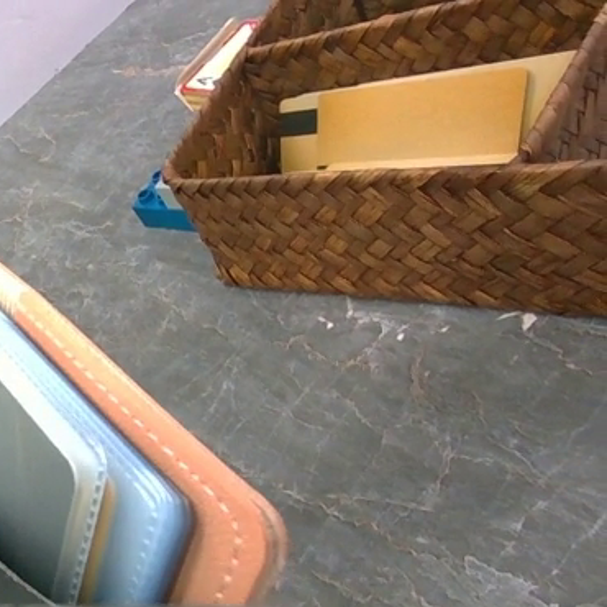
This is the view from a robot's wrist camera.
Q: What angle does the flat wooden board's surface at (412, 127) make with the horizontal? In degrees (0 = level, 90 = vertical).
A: 53 degrees
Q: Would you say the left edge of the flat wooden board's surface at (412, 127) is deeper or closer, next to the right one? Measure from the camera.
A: deeper
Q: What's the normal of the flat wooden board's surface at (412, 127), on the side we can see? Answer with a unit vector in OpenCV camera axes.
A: x=-0.51, y=0.24, z=-0.83
